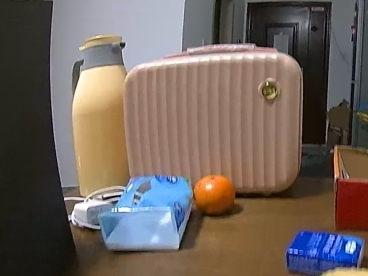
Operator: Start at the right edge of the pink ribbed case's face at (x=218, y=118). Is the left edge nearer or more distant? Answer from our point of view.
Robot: More distant.
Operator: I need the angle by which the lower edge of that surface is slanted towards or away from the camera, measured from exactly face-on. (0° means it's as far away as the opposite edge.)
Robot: Away from the camera by 6°.
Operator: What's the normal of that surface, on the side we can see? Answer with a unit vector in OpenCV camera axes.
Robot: x=-0.33, y=0.16, z=-0.93
